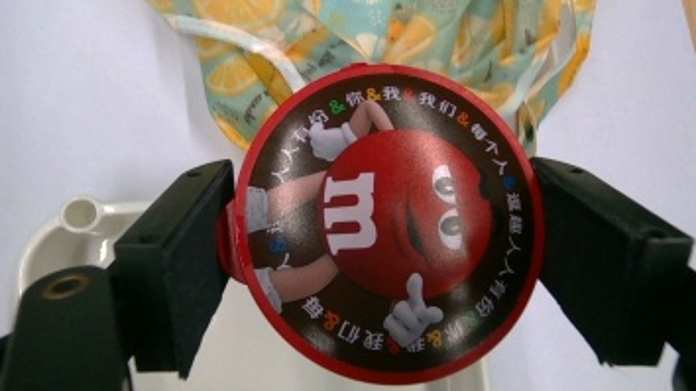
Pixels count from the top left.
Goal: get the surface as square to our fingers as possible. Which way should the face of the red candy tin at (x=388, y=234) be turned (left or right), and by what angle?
turn it 3° left
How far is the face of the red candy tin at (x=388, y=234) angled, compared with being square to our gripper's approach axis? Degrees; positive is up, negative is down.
22
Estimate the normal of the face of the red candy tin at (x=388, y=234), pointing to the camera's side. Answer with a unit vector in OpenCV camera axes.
[0.06, 0.02, -1.00]
